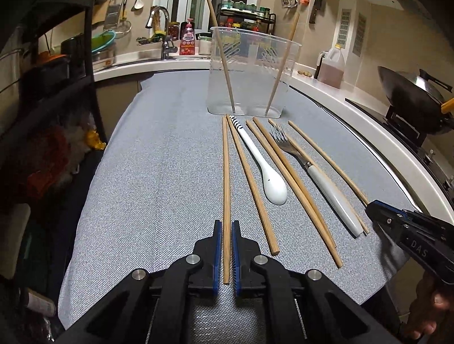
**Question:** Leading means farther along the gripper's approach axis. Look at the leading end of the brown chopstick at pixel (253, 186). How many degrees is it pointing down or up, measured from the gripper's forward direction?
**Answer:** up by 29°

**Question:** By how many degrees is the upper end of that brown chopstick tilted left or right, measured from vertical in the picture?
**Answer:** left by 19°

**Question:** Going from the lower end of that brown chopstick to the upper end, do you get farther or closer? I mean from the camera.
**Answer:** farther

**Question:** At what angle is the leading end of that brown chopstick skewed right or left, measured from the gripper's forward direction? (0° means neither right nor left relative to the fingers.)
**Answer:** left by 9°

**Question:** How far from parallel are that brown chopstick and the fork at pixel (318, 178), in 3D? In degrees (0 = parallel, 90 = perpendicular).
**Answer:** 8°

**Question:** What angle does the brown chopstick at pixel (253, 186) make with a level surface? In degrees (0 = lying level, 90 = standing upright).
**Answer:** 1°

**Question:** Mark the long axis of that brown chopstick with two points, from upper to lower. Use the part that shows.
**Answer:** (228, 118) and (276, 254)

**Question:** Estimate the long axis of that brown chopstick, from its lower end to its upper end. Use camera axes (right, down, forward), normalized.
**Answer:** [-0.15, -0.65, 0.75]

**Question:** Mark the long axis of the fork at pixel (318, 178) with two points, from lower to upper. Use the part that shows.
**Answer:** (362, 232) and (268, 128)

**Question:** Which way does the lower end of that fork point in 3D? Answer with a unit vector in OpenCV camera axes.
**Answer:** [0.28, 0.60, -0.75]

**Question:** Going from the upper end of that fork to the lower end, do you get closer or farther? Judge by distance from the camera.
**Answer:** closer

